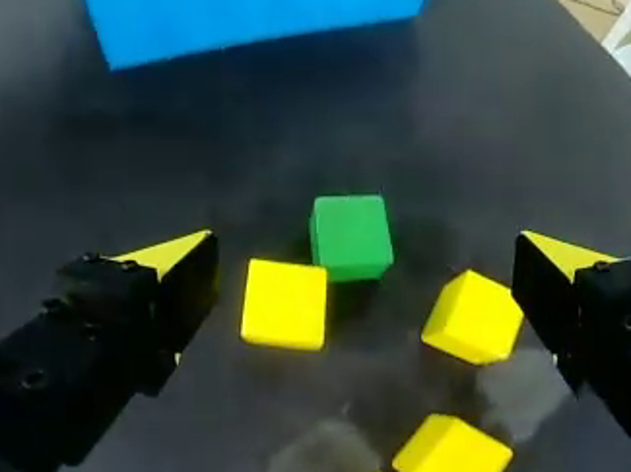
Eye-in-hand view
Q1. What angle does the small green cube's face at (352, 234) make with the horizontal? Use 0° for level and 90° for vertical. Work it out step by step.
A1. Normal (right, down, forward): x=0.05, y=-0.31, z=-0.95
Up: x=0.05, y=-0.34, z=-0.94
Result: 2 degrees.

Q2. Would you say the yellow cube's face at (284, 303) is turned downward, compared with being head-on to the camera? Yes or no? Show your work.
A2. Normal (right, down, forward): x=0.02, y=-0.34, z=-0.94
Result: No.

